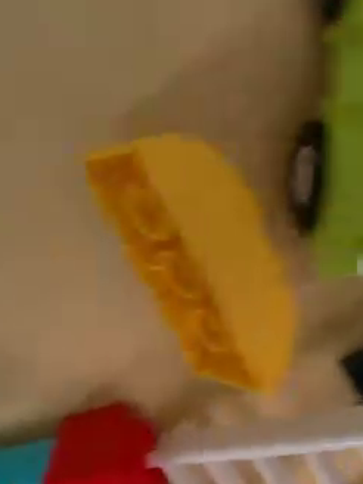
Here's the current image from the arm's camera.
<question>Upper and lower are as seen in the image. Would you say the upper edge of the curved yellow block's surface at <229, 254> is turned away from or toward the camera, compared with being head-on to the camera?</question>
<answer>Away from the camera.</answer>
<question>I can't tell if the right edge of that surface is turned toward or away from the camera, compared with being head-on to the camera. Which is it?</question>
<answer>Away from the camera.</answer>
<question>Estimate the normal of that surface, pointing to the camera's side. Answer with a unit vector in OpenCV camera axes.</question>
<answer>(0.54, -0.20, -0.82)</answer>
